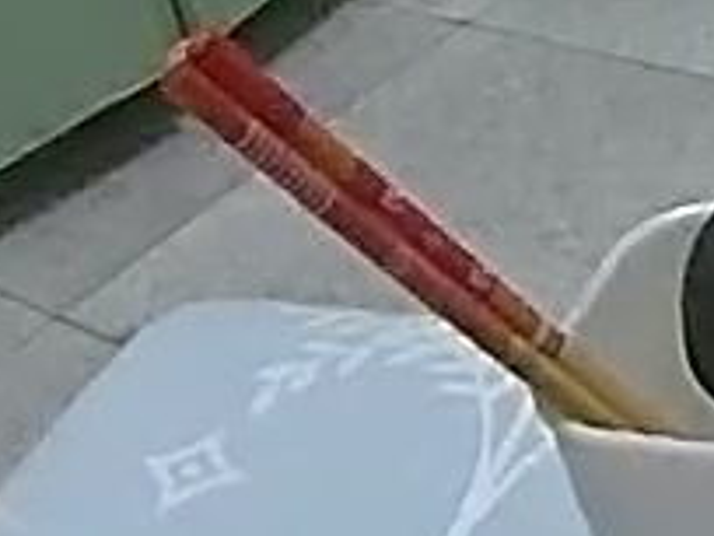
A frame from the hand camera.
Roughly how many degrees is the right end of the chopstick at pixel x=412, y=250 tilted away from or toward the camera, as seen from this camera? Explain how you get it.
Ends: right x=652, y=447; left x=179, y=47
Axis, left to right (right, down, forward): x=0.69, y=0.56, z=0.47
Result: away from the camera by 30 deg
